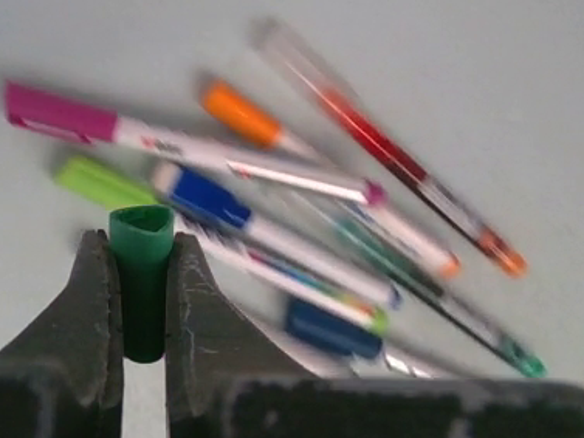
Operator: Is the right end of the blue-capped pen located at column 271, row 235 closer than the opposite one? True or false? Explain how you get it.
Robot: Ends: right column 400, row 303; left column 152, row 173
Axis, left to right (right, down, forward): x=0.82, y=0.44, z=0.38
Result: false
